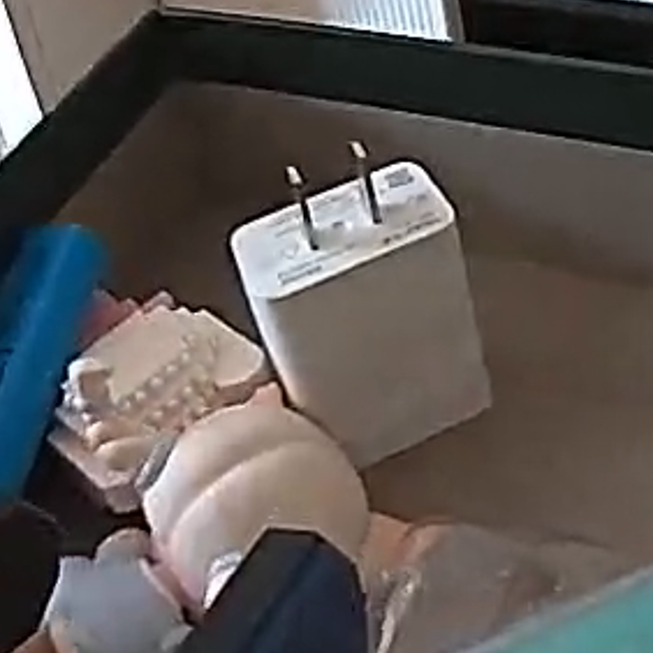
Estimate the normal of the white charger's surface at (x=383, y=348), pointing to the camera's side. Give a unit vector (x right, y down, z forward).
x=0.38, y=0.54, z=-0.75
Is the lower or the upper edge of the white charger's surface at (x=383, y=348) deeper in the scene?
the lower edge
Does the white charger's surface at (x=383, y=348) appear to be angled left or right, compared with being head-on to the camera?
right
